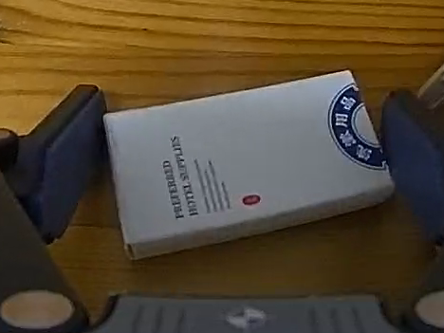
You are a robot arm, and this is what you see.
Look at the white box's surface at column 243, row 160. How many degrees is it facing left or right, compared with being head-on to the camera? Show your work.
Normal (right, down, forward): (0.03, -0.29, -0.96)
Result: Right by 3°
